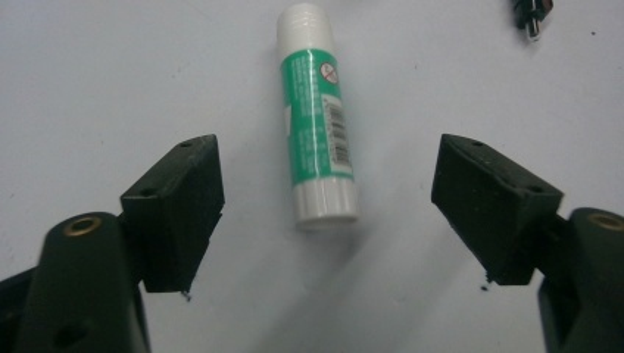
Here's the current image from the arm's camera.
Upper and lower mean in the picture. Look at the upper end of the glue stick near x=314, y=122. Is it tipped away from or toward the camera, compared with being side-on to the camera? away
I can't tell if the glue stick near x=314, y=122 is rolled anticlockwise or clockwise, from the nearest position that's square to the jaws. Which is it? anticlockwise
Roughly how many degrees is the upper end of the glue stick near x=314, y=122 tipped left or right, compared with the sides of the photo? 8 degrees left
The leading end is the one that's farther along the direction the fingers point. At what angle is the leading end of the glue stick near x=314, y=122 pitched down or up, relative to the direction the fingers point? 54 degrees up
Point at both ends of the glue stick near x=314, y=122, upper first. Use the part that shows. x=298, y=4 and x=328, y=228
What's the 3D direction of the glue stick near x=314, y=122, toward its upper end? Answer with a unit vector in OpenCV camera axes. [-0.12, -0.94, 0.32]
